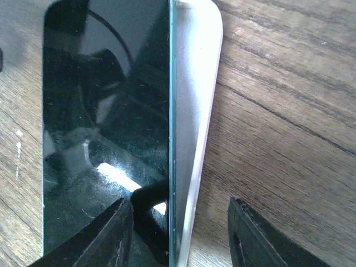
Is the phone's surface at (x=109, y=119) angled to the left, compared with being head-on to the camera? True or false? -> true
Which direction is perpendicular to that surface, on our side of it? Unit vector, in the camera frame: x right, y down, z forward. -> [-0.24, 0.02, -0.97]
